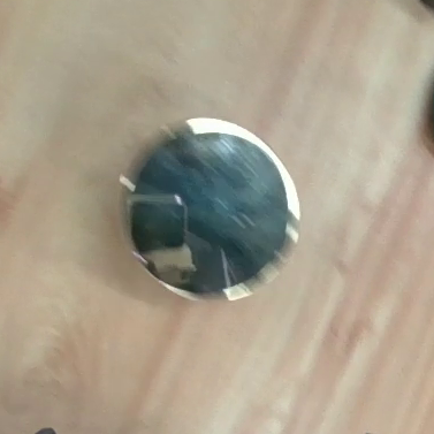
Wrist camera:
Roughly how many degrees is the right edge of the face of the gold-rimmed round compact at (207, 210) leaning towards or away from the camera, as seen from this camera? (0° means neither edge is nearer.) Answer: 6 degrees away from the camera
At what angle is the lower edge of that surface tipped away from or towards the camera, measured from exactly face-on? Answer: 2 degrees towards the camera
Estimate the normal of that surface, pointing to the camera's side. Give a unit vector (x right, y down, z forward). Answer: [0.11, -0.03, -0.99]
